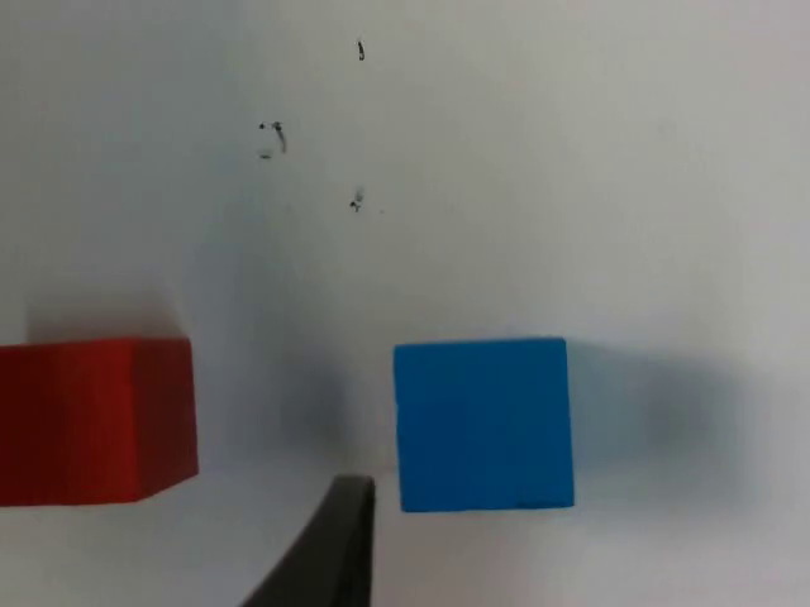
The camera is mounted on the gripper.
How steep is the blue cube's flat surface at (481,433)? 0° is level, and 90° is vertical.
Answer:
1°
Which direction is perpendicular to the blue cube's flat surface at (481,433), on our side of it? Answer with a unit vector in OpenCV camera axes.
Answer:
x=-0.09, y=-0.08, z=-0.99
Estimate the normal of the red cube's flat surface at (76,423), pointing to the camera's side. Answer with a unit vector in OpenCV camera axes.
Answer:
x=-0.09, y=-0.07, z=-0.99
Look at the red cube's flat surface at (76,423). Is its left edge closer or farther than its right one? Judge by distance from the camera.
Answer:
farther
